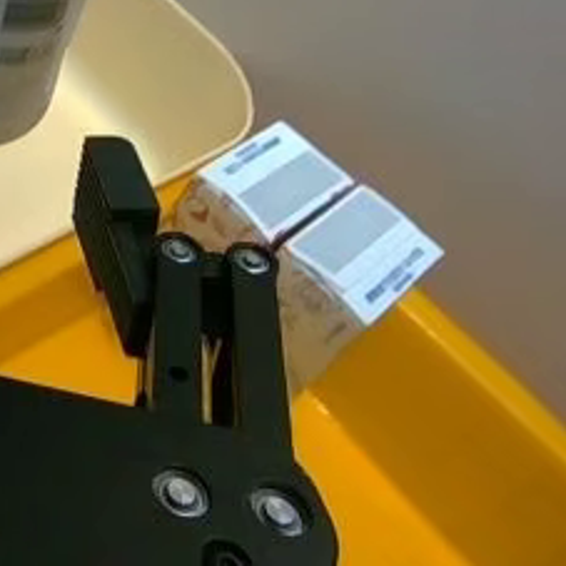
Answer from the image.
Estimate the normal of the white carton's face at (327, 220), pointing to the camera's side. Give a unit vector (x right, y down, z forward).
x=0.47, y=-0.58, z=-0.66
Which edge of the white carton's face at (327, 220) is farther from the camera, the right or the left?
the right edge
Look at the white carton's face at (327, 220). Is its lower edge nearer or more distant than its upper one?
nearer
